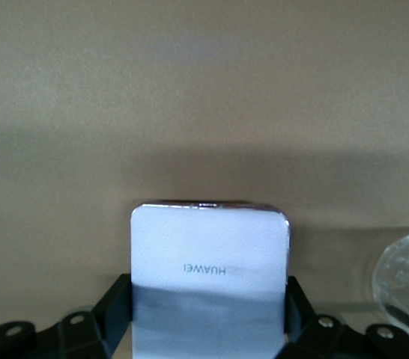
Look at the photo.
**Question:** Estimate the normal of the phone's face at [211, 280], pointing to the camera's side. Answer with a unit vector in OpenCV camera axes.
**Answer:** [-0.17, 0.04, -0.98]

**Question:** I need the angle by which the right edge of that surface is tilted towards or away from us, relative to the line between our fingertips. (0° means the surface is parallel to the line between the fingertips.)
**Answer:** 5 degrees towards

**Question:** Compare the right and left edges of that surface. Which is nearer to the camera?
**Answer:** Right

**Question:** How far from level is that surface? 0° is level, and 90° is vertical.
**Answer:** 10 degrees

